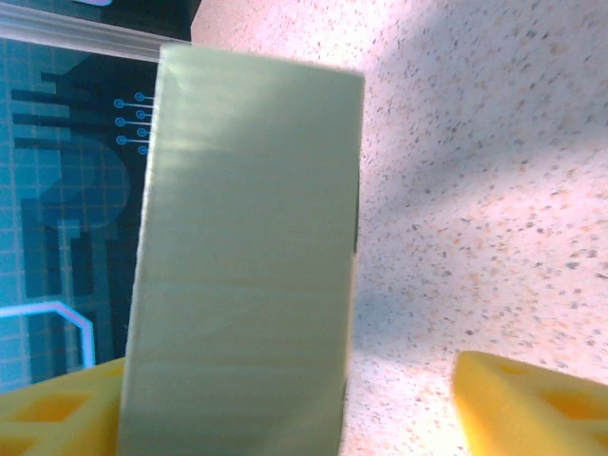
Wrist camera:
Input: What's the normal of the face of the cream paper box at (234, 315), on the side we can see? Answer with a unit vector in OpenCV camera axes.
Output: (0.09, -0.03, -1.00)
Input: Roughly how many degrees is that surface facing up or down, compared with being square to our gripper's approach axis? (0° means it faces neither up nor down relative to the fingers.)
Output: 27 degrees up.
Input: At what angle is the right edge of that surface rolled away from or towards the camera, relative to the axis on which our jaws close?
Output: 6 degrees away.
